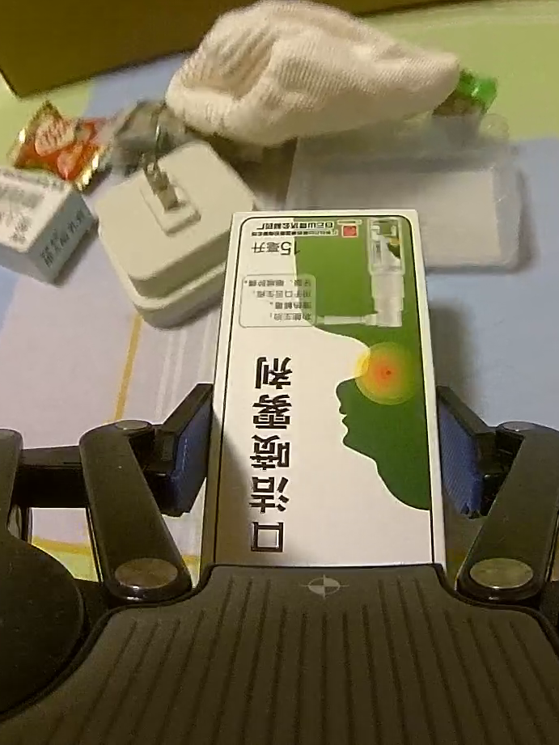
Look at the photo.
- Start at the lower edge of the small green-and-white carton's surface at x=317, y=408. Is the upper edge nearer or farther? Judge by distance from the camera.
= farther
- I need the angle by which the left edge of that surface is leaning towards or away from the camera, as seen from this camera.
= away from the camera by 3 deg
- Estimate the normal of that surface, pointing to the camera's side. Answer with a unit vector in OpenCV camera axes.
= (-0.10, -0.46, -0.88)
